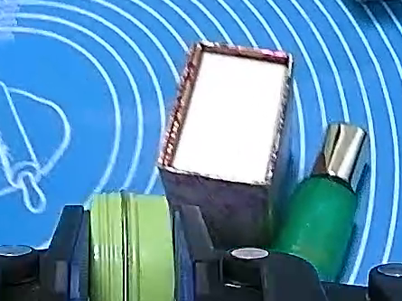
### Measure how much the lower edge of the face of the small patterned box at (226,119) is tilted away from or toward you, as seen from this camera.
toward by 36°

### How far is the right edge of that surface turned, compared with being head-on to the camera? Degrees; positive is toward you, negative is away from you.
2

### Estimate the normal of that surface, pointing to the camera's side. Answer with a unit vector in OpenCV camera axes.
[-0.06, -0.55, -0.83]

